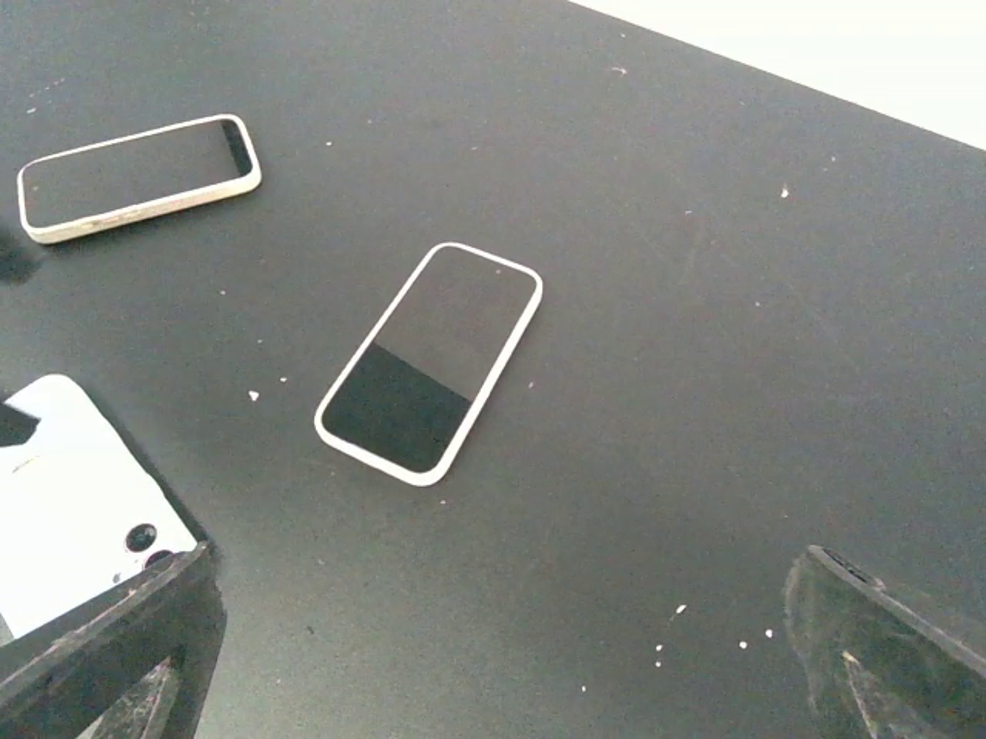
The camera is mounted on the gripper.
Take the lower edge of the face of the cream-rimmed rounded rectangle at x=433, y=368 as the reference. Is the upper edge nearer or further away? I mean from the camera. further away
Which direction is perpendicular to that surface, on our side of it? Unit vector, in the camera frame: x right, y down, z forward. [0.03, -0.53, -0.85]
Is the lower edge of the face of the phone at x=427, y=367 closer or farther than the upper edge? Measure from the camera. closer
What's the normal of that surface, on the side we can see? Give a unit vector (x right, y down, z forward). [0.02, -0.53, -0.85]
